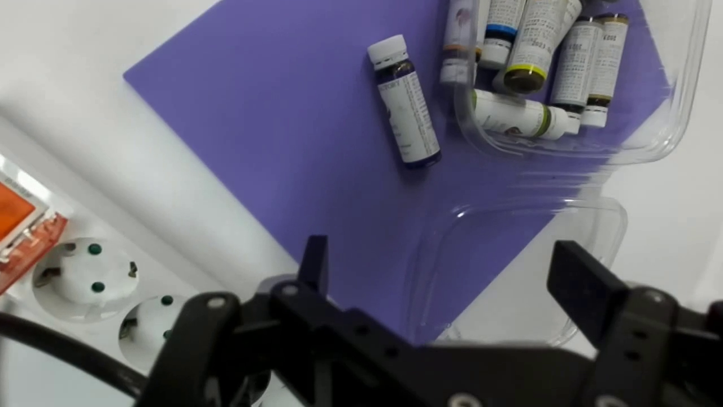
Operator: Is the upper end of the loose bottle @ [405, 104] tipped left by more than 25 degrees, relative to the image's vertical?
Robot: Nope.
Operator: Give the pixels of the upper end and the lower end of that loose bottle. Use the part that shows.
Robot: [385, 39] and [424, 166]
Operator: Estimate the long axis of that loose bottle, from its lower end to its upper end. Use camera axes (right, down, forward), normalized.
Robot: (-0.32, -0.91, -0.27)
